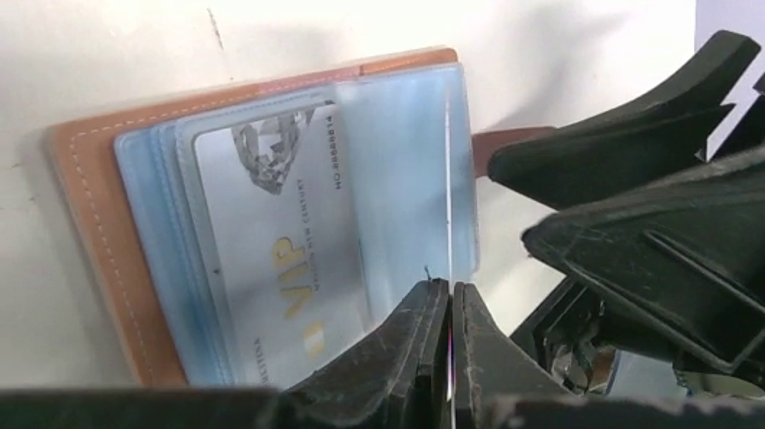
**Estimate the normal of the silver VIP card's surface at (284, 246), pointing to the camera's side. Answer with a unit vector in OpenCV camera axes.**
[0.74, 0.14, -0.66]

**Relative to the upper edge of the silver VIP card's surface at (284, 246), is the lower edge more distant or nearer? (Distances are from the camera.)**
more distant

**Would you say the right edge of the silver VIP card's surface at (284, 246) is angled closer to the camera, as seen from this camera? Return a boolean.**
false

